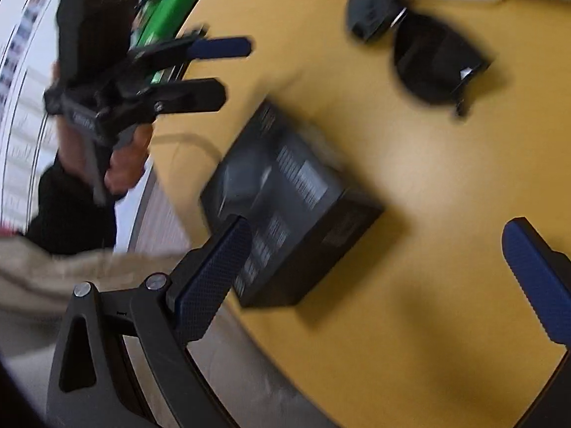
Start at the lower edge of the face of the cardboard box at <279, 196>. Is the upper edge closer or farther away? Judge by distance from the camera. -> Farther away.
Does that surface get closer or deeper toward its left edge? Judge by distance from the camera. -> Deeper.
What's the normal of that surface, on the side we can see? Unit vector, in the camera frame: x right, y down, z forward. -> (-0.70, -0.13, -0.70)
